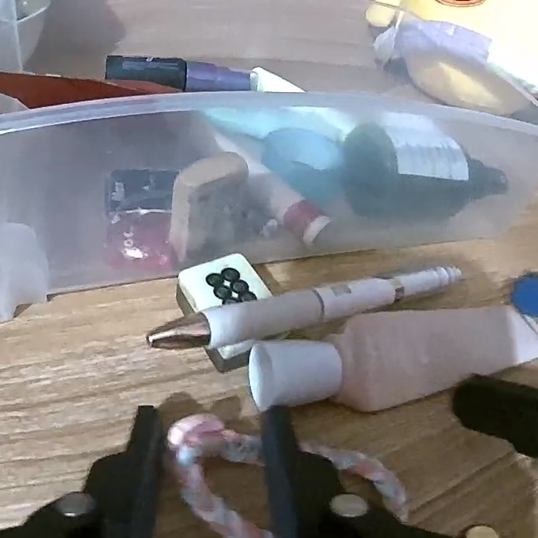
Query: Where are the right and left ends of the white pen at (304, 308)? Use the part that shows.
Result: (460, 272) and (147, 342)
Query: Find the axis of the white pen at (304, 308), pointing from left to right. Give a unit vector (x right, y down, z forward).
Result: x=0.81, y=-0.12, z=0.57
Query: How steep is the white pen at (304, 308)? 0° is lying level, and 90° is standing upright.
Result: 10 degrees
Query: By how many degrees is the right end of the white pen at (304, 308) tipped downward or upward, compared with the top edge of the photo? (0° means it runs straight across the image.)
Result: 13 degrees up
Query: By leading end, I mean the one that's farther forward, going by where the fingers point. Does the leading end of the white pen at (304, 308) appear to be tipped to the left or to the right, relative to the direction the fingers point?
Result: right
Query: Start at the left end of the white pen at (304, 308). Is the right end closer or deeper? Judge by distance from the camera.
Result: deeper
